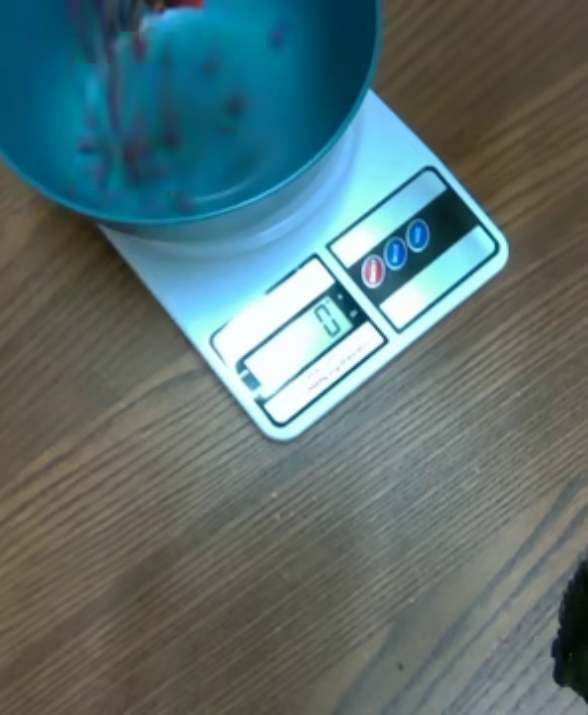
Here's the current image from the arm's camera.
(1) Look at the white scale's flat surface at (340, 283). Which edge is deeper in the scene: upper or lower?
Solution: upper
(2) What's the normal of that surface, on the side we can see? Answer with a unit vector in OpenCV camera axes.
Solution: x=0.04, y=-0.12, z=-0.99
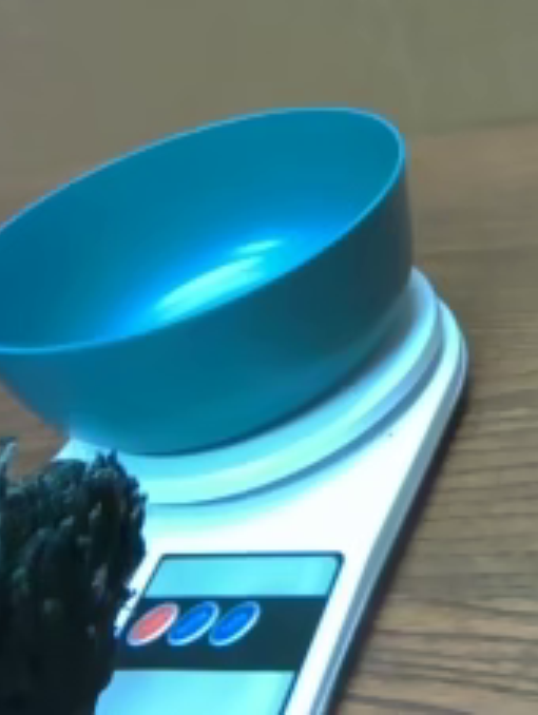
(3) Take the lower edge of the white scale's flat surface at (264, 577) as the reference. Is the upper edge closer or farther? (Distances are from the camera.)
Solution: farther
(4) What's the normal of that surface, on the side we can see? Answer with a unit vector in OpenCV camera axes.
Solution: x=-0.36, y=-0.73, z=-0.58
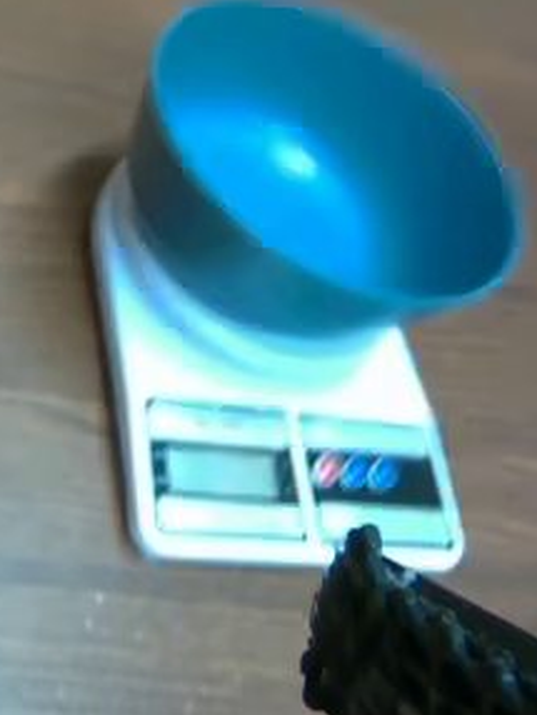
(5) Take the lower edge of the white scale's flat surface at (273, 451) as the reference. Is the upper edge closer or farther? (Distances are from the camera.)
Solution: farther
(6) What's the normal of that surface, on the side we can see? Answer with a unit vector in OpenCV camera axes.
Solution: x=0.56, y=-0.38, z=-0.74
